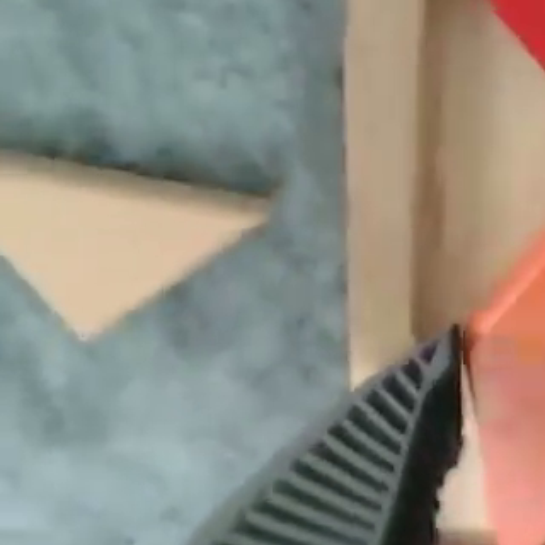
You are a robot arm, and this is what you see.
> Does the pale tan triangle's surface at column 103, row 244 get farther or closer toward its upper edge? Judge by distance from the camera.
Closer.
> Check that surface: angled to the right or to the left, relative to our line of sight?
Left.
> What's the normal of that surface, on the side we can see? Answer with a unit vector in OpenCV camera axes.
x=-0.28, y=0.40, z=-0.87
